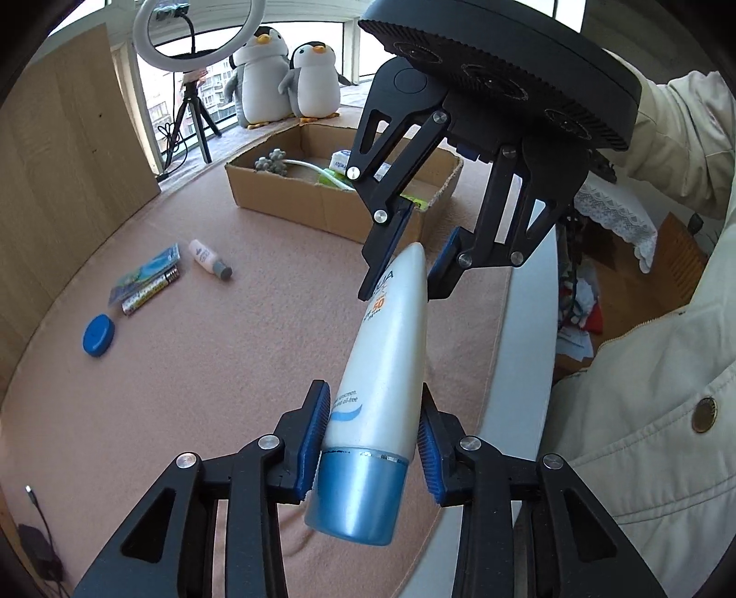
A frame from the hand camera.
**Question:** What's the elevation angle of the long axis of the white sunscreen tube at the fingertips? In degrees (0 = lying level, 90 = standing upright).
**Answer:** 6 degrees

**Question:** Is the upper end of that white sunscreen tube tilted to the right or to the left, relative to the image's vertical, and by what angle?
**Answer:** 12 degrees right

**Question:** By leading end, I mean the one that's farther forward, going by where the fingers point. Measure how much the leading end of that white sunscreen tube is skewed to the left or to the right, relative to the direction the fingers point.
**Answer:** 15 degrees right

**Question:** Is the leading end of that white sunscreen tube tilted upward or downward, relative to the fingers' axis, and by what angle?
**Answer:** 35 degrees up

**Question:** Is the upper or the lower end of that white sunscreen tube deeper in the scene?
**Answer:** upper

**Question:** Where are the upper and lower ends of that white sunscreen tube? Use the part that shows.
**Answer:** column 409, row 240 and column 345, row 540

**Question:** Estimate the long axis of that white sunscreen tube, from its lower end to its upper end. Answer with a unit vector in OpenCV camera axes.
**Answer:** [0.21, -0.71, 0.67]

